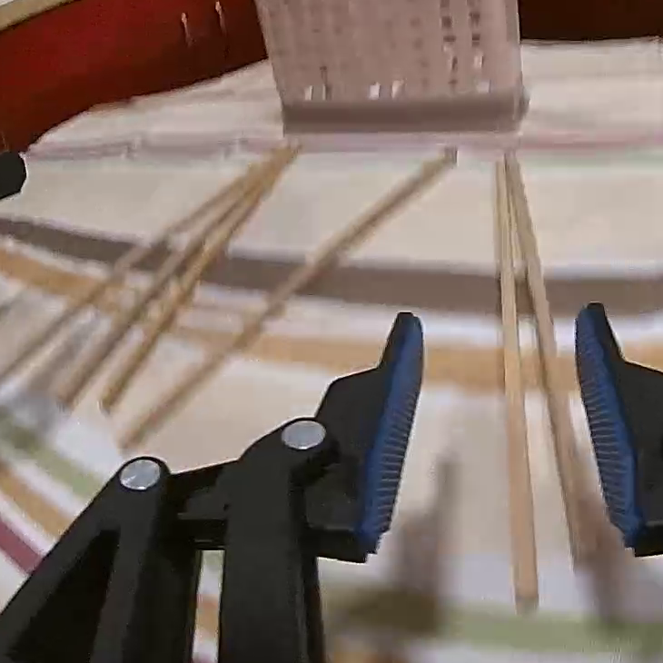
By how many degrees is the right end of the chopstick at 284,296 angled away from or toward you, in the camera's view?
30 degrees away from me.
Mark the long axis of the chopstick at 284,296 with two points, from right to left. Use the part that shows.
452,148 and 125,446
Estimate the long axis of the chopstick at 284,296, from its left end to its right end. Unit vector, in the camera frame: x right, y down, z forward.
(0.63, -0.64, 0.44)
